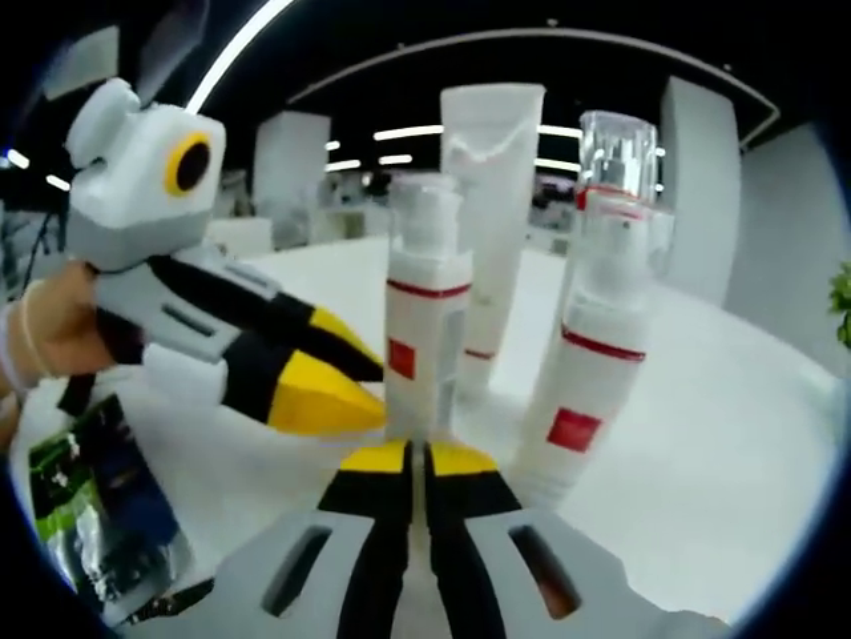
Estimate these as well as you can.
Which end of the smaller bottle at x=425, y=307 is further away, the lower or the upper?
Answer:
Lower.
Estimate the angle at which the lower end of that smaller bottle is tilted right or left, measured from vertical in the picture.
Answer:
2° left.
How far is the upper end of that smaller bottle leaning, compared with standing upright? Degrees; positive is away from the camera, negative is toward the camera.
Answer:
5
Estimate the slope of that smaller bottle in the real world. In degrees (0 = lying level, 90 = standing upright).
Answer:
84°.
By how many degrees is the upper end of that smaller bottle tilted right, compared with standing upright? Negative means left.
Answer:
-2
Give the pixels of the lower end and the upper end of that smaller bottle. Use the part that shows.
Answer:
x=421, y=440 and x=429, y=174
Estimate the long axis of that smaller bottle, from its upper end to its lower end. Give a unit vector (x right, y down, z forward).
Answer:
[-0.03, 0.95, 0.32]
